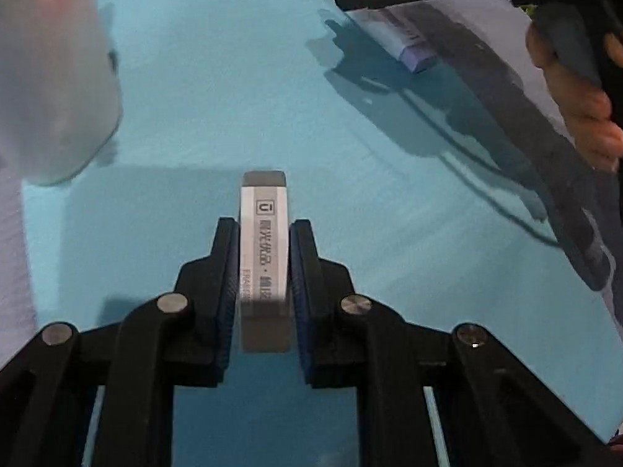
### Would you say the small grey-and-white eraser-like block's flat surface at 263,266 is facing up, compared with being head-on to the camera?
Yes

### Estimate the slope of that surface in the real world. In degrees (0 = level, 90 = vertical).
8°

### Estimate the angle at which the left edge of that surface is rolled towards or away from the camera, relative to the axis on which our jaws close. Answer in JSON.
{"direction": "away", "degrees": 2}

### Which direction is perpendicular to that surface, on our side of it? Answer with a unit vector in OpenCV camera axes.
[0.08, -0.28, -0.96]

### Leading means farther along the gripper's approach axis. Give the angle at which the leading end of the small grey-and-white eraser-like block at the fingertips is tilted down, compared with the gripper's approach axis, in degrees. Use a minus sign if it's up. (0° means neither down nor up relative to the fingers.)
-44

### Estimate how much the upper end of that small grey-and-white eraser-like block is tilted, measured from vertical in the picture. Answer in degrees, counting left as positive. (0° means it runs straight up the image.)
1

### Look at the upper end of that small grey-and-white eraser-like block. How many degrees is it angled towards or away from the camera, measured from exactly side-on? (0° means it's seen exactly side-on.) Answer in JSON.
{"direction": "away", "degrees": 13}

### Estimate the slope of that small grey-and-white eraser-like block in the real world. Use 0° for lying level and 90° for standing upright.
5°

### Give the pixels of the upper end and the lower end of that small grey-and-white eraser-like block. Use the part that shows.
263,170 and 264,352

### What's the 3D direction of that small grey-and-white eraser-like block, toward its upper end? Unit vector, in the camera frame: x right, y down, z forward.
[-0.06, -0.96, 0.27]

